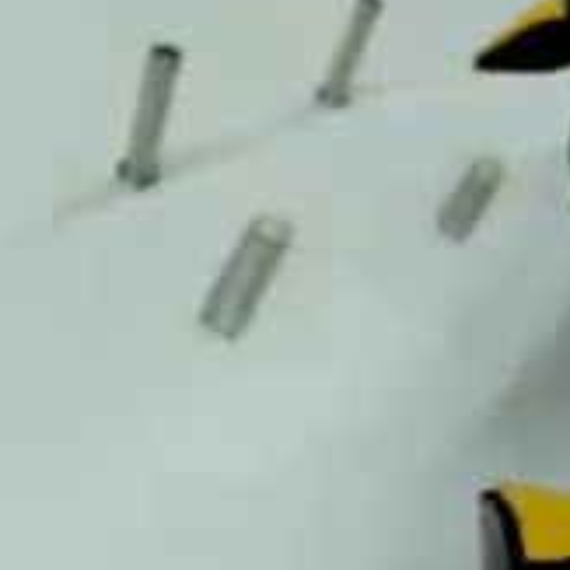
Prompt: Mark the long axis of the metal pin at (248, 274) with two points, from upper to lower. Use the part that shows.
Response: (278, 215) and (216, 333)

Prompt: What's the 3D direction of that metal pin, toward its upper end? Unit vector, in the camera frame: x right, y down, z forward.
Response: x=0.36, y=-0.76, z=0.54

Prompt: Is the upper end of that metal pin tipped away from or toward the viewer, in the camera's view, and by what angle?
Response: away from the viewer by 32°

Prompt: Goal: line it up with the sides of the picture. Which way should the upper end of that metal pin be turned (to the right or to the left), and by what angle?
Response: turn it to the left by 28°

